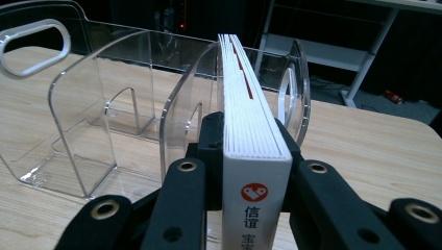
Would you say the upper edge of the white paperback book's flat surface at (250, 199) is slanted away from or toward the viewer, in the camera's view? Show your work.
Normal (right, down, forward): x=0.03, y=0.46, z=-0.89
Result: Toward the viewer.
